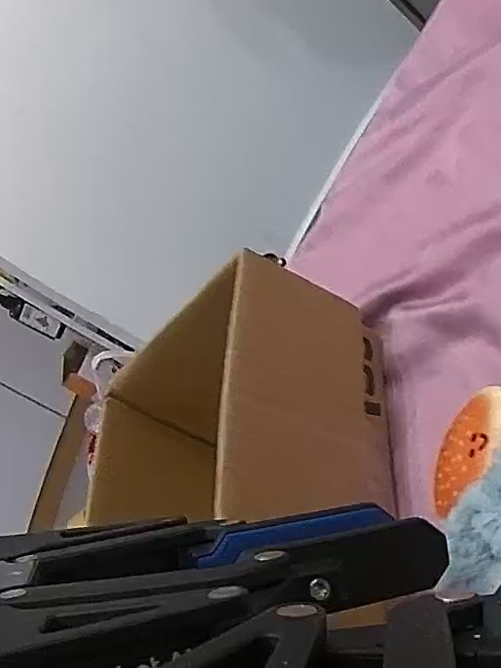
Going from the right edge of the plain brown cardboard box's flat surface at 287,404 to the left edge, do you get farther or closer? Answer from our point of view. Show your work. Normal (right, down, forward): x=0.53, y=-0.53, z=-0.66
Result: Closer
